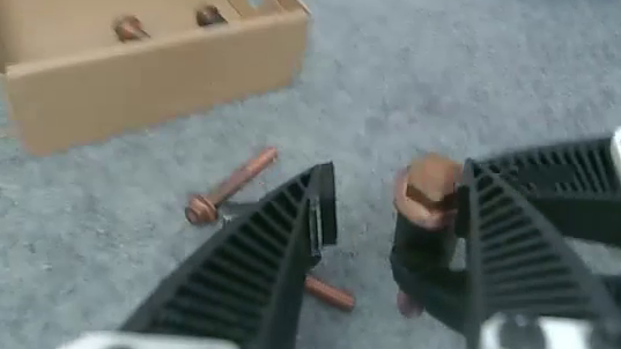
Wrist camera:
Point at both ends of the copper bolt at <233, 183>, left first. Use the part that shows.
<188, 220> and <276, 149>
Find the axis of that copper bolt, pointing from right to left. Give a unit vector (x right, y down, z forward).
(-0.52, 0.51, -0.69)
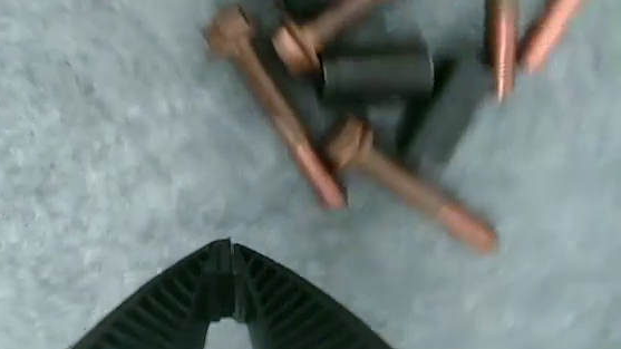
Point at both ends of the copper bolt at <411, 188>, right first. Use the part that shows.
<496, 247> and <334, 135>
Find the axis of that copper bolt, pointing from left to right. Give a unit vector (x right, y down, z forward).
(0.78, 0.52, 0.35)
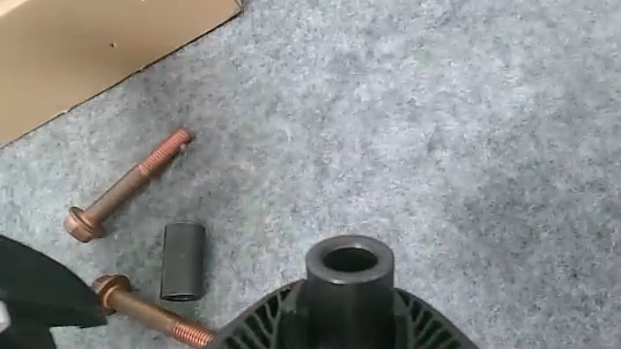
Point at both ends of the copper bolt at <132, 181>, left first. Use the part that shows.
<72, 234> and <189, 132>
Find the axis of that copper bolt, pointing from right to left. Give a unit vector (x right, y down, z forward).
(-0.73, 0.68, -0.09)
